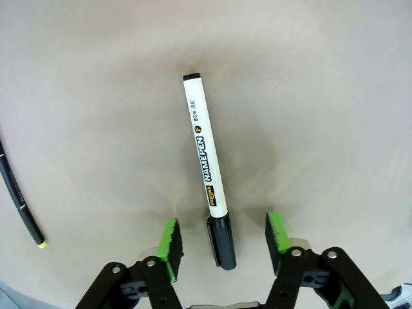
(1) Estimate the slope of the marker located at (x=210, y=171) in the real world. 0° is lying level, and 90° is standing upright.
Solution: 2 degrees
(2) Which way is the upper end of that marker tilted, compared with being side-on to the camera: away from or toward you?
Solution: toward
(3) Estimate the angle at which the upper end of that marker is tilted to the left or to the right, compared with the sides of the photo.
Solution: left by 10 degrees
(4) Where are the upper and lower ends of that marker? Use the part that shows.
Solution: (x=192, y=73) and (x=227, y=270)
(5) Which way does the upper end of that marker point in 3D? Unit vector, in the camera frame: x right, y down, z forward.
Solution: (-0.17, -0.94, -0.30)
